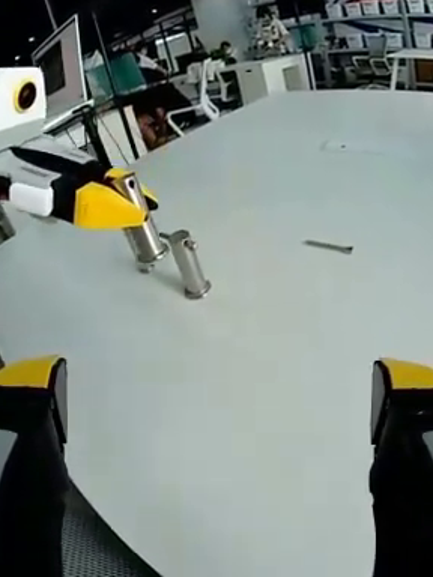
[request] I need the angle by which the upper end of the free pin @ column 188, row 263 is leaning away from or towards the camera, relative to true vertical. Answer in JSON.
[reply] {"direction": "none", "degrees": 0}
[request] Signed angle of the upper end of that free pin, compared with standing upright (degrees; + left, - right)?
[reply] 0
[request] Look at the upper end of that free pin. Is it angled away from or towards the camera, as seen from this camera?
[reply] towards
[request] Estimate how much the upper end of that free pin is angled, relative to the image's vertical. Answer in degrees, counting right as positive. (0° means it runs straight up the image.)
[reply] -20
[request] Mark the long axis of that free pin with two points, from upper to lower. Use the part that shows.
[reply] column 176, row 229 and column 201, row 297
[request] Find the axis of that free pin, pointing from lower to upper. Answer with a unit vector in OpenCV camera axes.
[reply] x=-0.23, y=-0.72, z=-0.65
